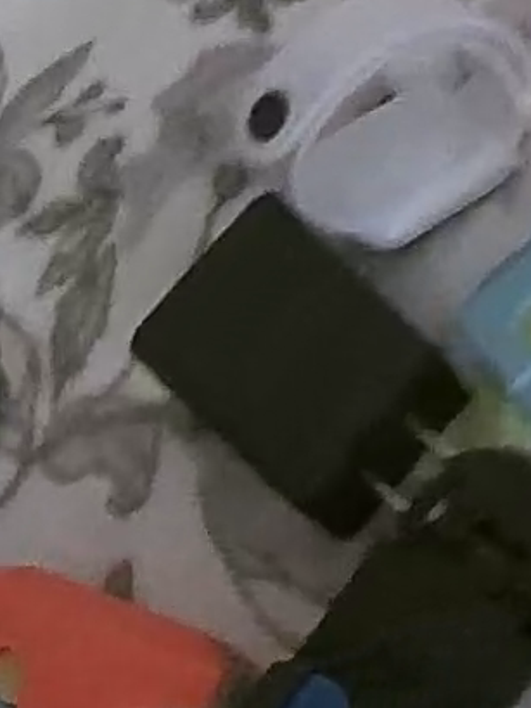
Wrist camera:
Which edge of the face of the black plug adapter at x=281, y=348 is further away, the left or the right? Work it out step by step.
Normal (right, down, forward): [-0.38, -0.36, -0.85]
Result: The left edge
